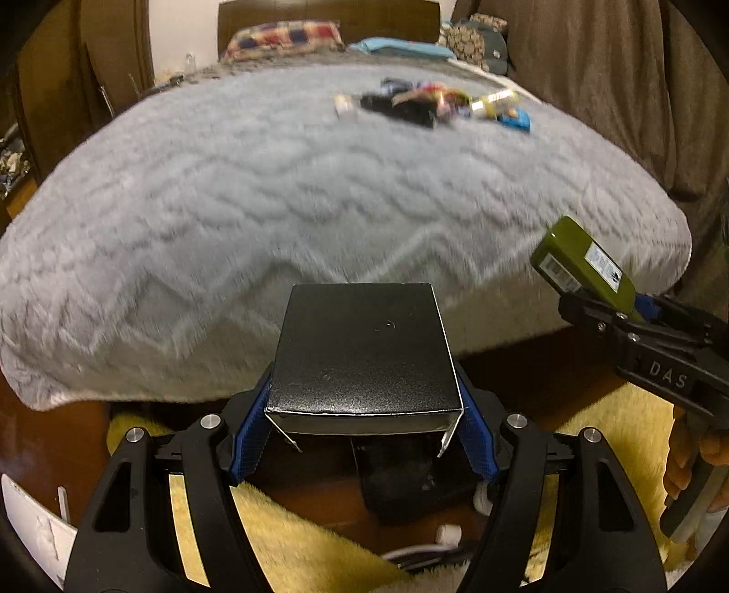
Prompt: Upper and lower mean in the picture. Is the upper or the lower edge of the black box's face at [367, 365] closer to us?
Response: the lower edge

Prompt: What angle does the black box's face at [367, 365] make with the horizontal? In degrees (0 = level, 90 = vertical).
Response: 11 degrees

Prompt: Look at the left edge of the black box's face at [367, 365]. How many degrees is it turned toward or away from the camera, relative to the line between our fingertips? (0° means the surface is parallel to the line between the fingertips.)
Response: 4 degrees away from the camera

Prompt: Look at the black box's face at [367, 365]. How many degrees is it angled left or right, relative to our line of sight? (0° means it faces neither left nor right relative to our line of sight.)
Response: 3 degrees left

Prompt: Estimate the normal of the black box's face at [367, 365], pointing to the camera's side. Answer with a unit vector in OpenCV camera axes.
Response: x=-0.05, y=-0.71, z=-0.70

